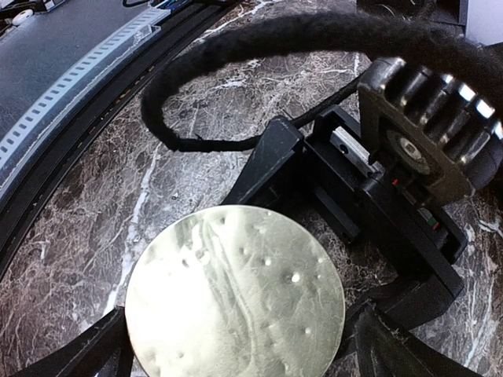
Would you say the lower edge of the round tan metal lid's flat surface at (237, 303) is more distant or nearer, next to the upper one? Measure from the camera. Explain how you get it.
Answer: Normal (right, down, forward): [0.08, -0.54, -0.84]
Result: Nearer.
